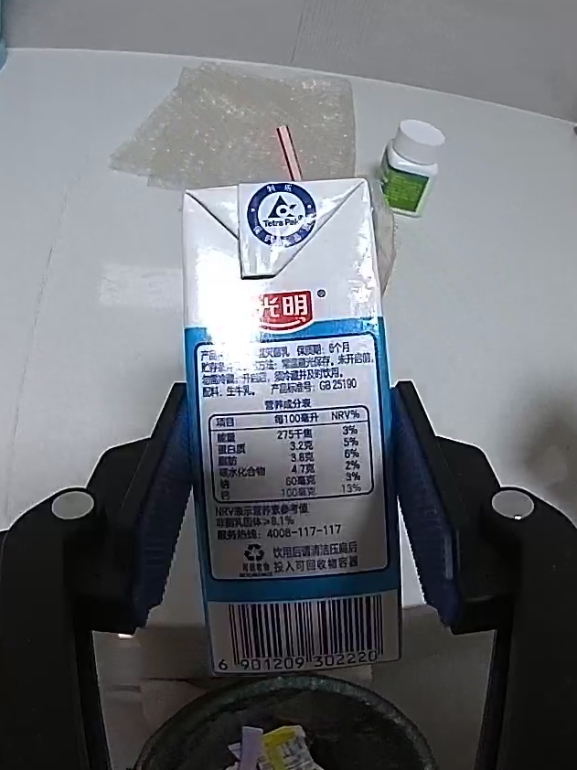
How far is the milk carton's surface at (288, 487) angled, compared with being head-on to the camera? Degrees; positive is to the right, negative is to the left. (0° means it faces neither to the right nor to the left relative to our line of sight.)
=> -2
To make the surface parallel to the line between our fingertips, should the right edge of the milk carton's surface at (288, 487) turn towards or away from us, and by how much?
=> turn it 2 degrees away from us
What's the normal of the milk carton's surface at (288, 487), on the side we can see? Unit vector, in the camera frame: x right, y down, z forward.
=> x=-0.03, y=-0.06, z=-1.00
